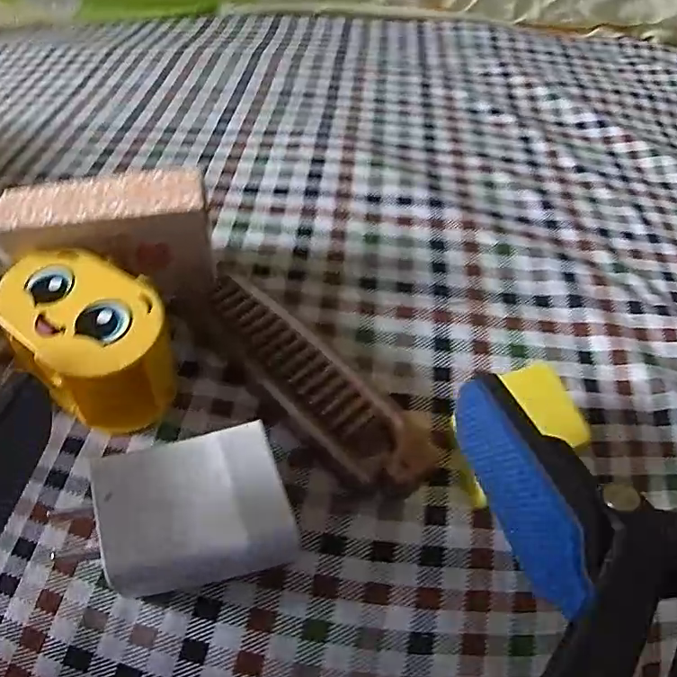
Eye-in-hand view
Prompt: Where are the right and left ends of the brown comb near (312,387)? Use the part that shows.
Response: (419,486) and (207,286)

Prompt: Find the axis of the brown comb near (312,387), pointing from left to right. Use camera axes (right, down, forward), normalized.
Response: x=0.69, y=0.60, z=-0.40

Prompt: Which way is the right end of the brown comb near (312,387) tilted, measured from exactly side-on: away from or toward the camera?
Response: Toward the camera

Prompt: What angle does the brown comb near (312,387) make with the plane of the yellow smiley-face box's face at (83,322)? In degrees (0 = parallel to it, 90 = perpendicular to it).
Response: 0°

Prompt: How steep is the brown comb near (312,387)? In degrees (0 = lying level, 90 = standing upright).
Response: 1°

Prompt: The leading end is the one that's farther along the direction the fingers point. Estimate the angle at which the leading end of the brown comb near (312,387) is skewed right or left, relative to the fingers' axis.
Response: 40° left

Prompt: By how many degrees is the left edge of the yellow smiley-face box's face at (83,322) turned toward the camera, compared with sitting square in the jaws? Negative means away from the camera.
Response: -3

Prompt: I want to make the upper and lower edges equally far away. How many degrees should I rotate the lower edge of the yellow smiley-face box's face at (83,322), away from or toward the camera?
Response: Turn it 41° away from the camera

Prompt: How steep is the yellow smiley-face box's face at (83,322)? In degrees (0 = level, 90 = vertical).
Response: 1°

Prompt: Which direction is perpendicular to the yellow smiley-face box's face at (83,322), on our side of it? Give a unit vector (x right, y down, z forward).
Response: x=0.06, y=-0.61, z=-0.79

